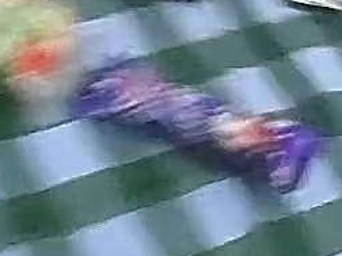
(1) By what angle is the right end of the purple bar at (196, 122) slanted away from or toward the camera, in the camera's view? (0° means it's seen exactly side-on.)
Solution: 2° away from the camera
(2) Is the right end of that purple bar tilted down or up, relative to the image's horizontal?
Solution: down
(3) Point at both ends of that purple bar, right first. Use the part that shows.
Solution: (313, 169) and (78, 77)
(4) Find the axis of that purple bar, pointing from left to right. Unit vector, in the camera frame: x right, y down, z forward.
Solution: [0.94, 0.34, 0.01]
